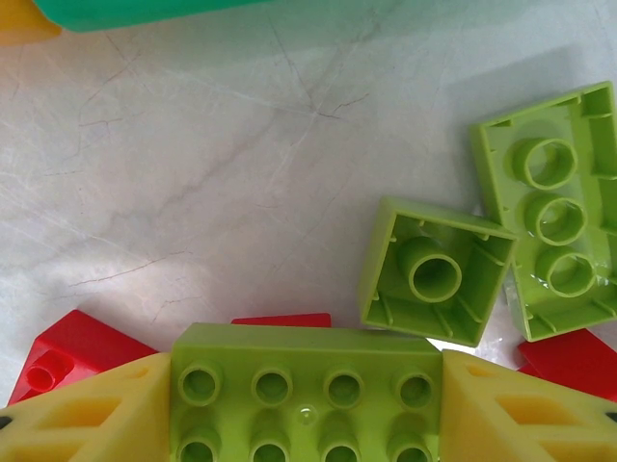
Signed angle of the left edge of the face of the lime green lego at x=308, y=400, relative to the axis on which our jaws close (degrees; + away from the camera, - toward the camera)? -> -1
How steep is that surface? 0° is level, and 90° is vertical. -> 14°
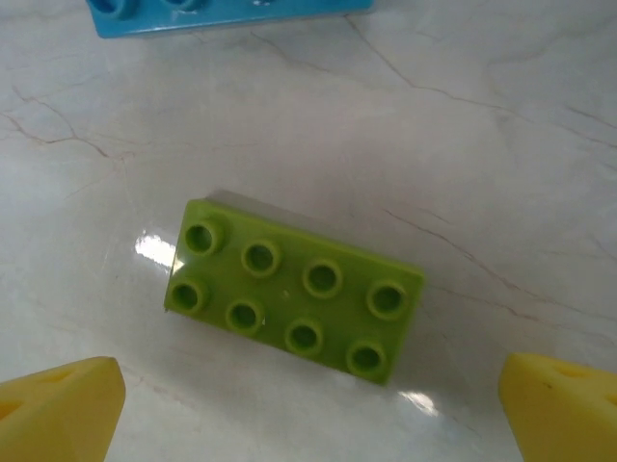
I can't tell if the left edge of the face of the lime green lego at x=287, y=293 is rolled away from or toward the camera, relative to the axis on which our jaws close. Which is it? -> away
